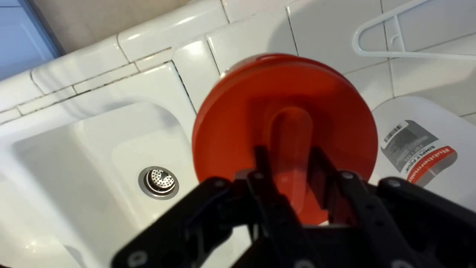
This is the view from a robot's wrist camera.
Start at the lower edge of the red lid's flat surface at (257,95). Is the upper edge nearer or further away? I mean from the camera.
Nearer

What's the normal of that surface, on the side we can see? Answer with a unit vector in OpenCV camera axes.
x=0.05, y=0.38, z=-0.92

